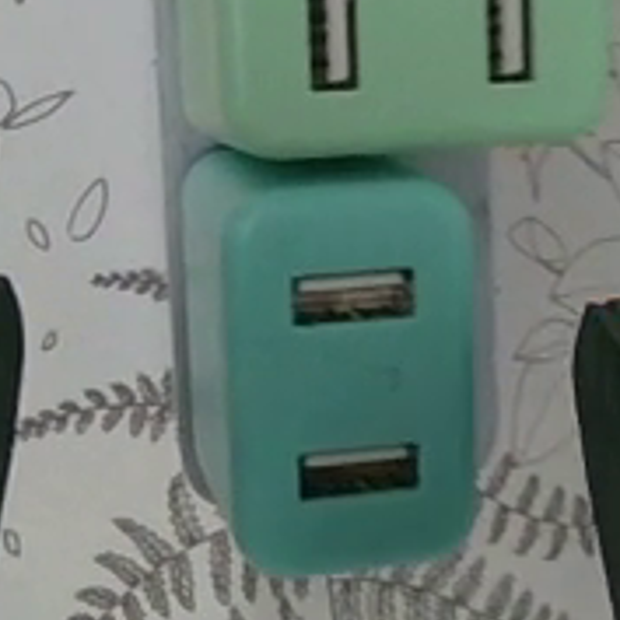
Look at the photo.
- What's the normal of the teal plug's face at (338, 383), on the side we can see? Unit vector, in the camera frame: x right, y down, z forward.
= x=0.17, y=0.21, z=-0.96
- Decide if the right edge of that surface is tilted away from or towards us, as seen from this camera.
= Away.
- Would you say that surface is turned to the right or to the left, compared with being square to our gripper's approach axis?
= Right.
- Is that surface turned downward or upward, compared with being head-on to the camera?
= Down.
